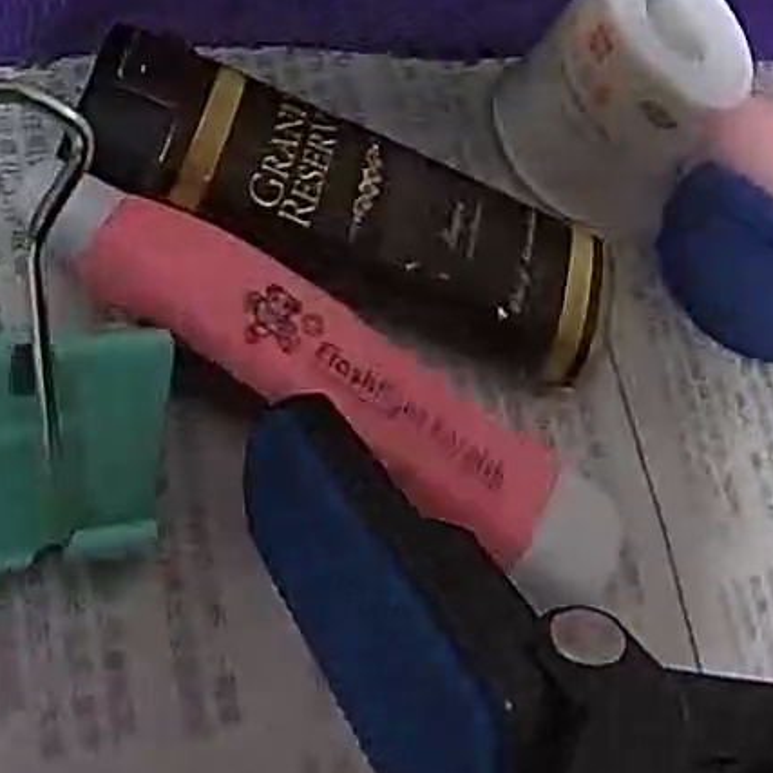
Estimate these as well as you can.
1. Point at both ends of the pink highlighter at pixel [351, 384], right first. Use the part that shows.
[624, 569] and [70, 198]
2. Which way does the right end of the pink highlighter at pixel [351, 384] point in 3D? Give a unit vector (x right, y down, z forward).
(0.82, 0.54, 0.20)
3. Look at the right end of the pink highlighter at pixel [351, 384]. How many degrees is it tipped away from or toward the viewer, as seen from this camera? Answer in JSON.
{"direction": "away", "degrees": 11}
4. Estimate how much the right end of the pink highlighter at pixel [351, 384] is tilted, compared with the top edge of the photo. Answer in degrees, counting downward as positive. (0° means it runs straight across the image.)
34
